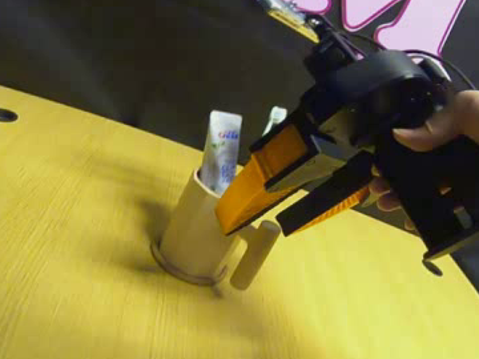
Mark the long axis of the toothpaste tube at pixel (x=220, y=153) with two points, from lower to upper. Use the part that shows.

(x=213, y=195) and (x=226, y=112)

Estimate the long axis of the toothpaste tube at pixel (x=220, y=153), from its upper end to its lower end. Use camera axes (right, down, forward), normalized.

(-0.14, 0.96, -0.23)

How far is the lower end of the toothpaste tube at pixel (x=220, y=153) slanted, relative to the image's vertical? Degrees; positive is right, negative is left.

-9

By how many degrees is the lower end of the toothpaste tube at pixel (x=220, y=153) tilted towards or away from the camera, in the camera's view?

towards by 17 degrees

